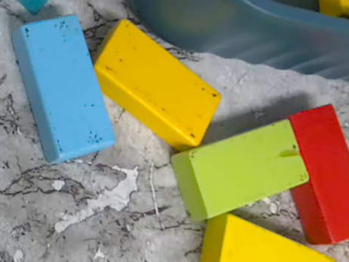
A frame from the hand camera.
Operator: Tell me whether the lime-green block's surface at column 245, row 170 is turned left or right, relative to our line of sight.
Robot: Right.
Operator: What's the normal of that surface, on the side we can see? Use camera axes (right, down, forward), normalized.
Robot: (0.55, -0.19, -0.81)
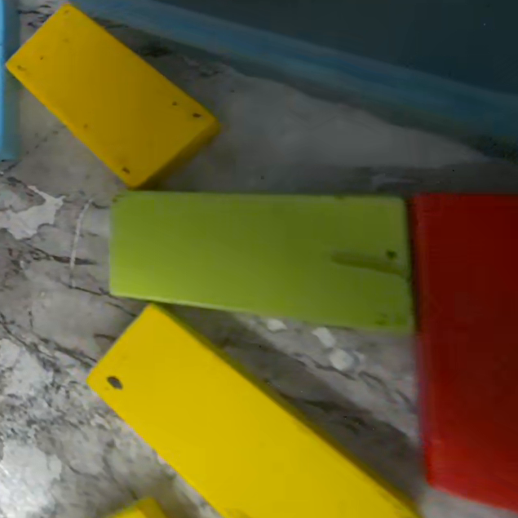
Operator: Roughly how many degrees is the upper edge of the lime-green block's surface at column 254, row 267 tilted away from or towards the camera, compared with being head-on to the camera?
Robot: Away by 4 degrees.
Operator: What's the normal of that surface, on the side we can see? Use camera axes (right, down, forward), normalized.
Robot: (-0.10, -0.08, -0.99)
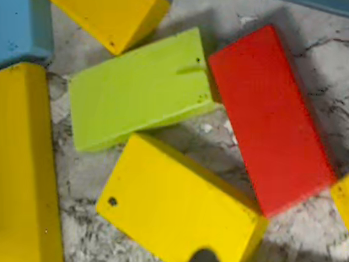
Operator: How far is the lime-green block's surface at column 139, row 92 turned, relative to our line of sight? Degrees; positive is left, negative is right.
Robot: 32
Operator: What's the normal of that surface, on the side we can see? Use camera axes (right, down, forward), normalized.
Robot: (-0.48, -0.07, -0.88)
